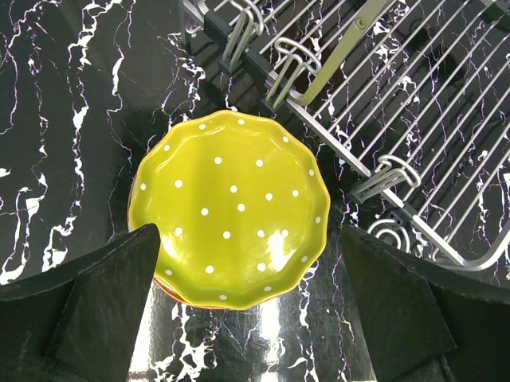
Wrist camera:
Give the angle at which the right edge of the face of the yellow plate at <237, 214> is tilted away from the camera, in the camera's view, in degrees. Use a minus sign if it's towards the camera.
5

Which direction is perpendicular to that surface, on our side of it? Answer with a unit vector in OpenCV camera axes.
(0.13, -0.13, -0.98)

